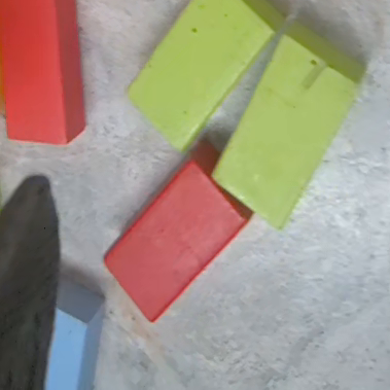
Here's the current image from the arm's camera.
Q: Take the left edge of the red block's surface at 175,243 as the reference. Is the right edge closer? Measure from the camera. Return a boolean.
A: True
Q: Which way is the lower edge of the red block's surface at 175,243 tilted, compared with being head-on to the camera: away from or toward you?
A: Away
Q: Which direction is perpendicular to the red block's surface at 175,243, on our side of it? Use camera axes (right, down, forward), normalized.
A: [-0.38, 0.49, -0.79]
